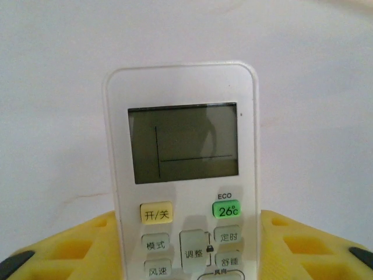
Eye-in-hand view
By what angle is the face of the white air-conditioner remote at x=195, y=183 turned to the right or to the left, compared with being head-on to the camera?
To the right by 7 degrees
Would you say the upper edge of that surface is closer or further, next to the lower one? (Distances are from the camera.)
Closer
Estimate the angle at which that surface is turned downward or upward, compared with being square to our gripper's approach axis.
Upward by 20 degrees
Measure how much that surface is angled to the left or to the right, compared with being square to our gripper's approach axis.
To the right by 6 degrees
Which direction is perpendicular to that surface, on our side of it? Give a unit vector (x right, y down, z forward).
[0.09, 0.09, -0.99]
